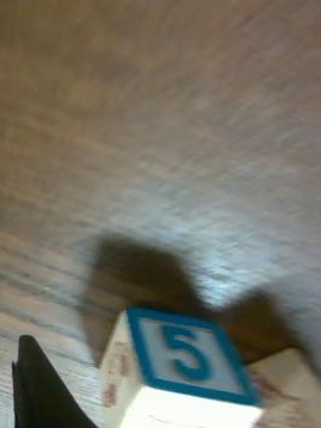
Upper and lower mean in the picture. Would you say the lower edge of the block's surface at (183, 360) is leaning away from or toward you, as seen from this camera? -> toward me
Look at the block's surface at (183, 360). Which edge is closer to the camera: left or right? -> the left edge
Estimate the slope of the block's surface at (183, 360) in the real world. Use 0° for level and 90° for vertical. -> 89 degrees
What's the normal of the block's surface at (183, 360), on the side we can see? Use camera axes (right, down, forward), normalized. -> x=0.31, y=-0.88, z=-0.36
